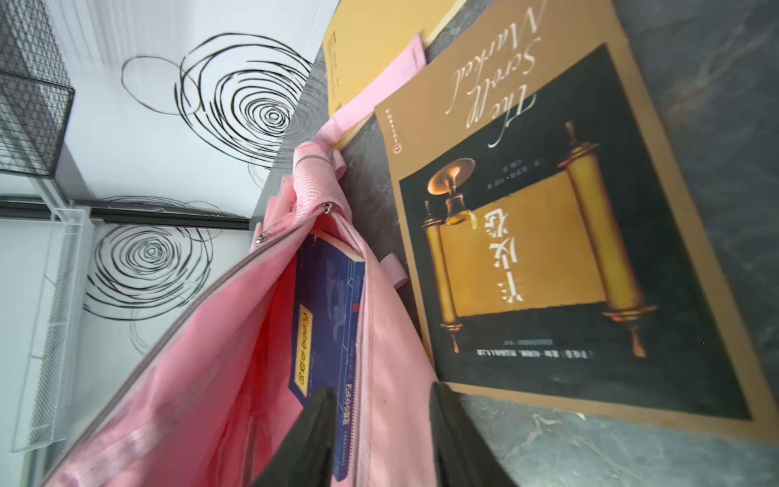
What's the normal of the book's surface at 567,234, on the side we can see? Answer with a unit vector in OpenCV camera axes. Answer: [-0.78, -0.03, -0.63]
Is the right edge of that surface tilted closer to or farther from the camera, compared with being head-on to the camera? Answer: Closer
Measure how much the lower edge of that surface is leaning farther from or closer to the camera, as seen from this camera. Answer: Closer by 3 degrees
